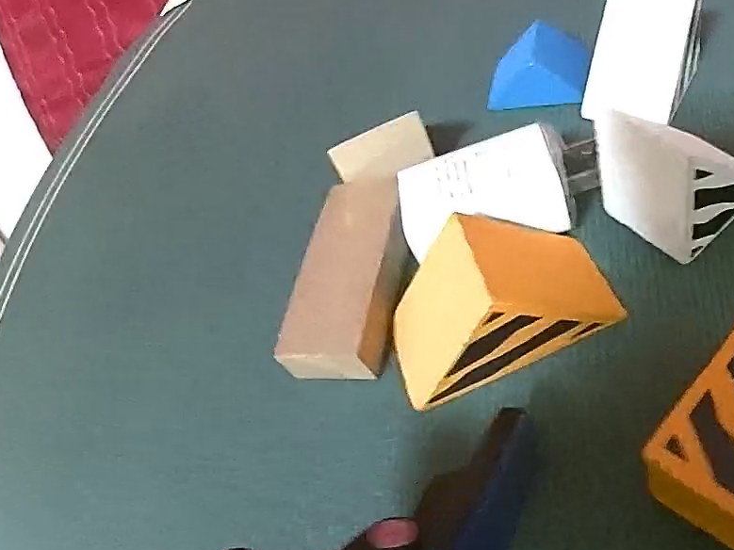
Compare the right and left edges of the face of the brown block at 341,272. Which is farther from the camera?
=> Left.
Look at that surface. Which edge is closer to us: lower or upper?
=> Lower.
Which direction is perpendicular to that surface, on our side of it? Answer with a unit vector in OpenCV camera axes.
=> [-0.42, -0.55, -0.72]
